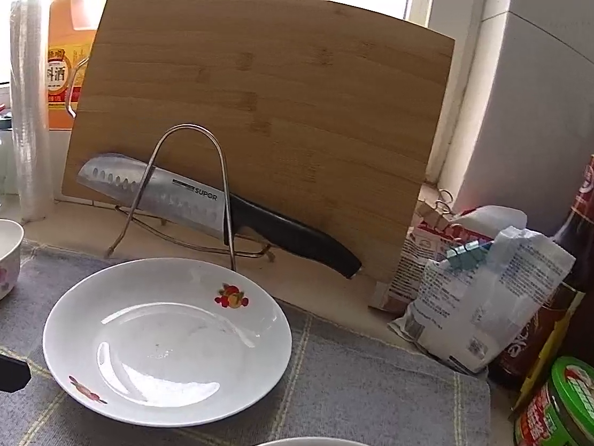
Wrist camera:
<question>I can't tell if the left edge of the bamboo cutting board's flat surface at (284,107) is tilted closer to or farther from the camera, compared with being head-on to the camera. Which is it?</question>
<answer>Farther.</answer>
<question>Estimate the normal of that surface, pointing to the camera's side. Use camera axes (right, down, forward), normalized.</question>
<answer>x=-0.11, y=0.05, z=-0.99</answer>
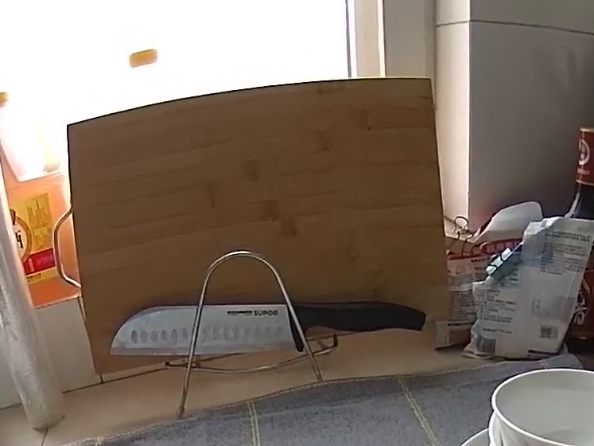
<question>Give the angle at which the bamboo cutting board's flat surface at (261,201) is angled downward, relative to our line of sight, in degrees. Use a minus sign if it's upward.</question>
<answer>-7</answer>
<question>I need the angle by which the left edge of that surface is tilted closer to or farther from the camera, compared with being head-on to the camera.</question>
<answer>0 degrees.</answer>
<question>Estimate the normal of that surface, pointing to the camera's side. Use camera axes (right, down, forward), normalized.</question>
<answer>x=0.06, y=-0.08, z=-0.99</answer>
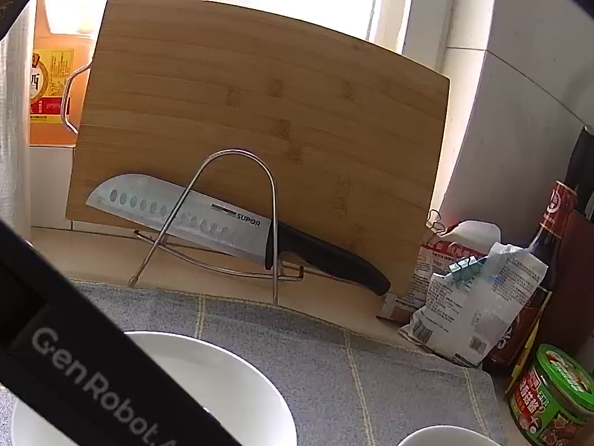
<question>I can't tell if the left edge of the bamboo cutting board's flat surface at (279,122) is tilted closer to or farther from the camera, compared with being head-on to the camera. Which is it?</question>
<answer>Closer.</answer>
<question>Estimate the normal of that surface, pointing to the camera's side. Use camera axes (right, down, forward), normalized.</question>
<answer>x=0.19, y=0.04, z=-0.98</answer>
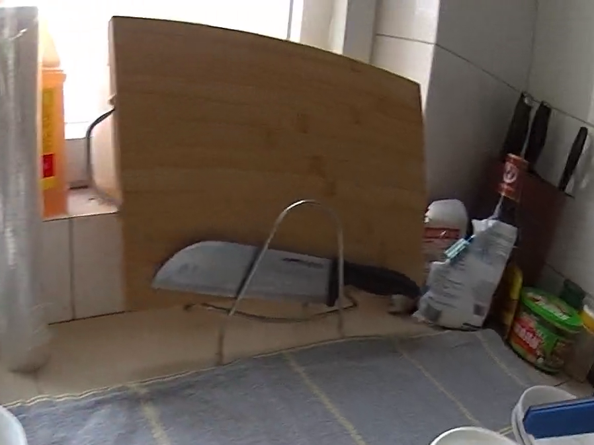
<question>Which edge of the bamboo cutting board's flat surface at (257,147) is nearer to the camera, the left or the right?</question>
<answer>Left.</answer>
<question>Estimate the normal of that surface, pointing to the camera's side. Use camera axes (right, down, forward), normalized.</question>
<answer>x=0.60, y=0.02, z=-0.80</answer>
